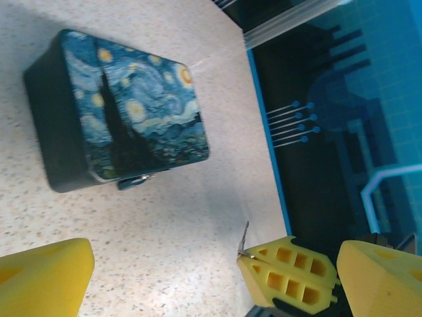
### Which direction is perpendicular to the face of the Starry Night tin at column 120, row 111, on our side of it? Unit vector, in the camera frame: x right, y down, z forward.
(0.81, -0.22, -0.54)

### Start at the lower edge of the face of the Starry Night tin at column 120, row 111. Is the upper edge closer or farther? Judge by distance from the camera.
Farther

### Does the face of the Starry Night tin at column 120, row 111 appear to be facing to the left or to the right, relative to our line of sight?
Right

